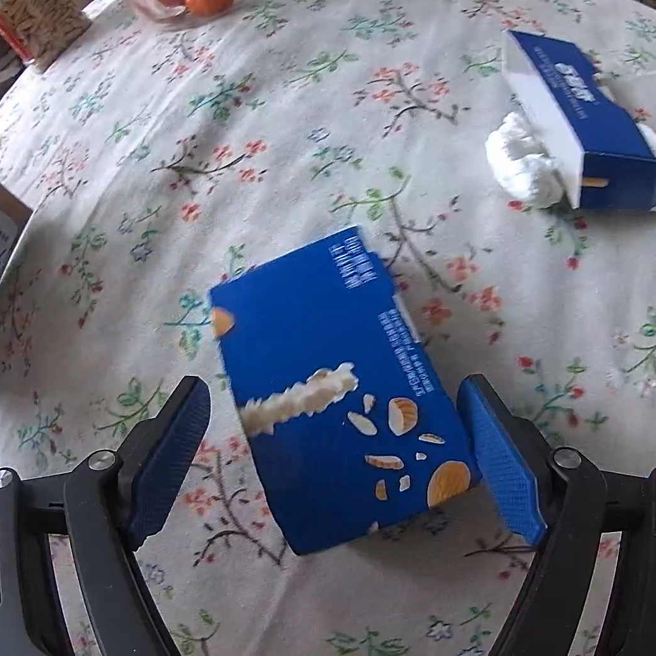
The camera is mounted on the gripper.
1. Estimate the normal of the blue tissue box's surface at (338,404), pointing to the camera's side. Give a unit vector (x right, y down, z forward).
x=-0.13, y=-0.29, z=-0.95
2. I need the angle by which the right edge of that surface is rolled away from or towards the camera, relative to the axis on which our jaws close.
7° towards
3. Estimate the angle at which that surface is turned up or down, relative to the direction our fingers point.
39° up
